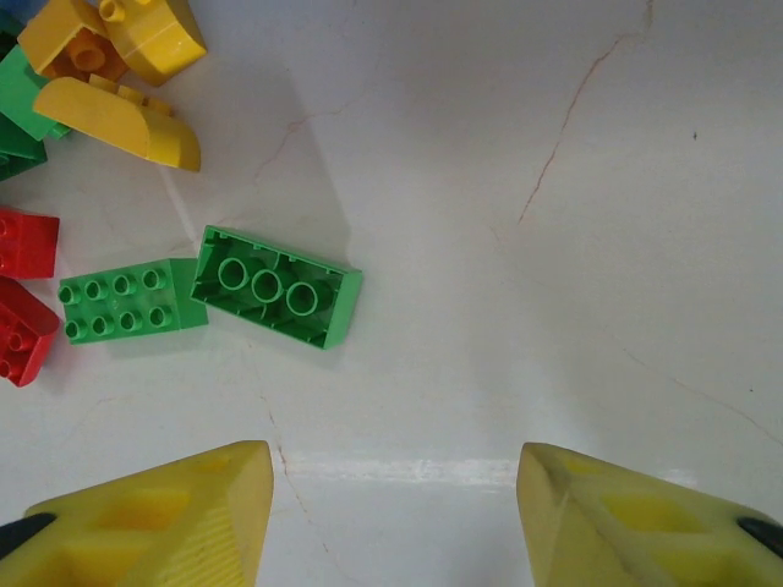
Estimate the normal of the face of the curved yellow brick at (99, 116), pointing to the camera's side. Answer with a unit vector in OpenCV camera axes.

x=-0.26, y=0.07, z=-0.96

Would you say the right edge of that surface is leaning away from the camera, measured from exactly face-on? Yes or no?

No.

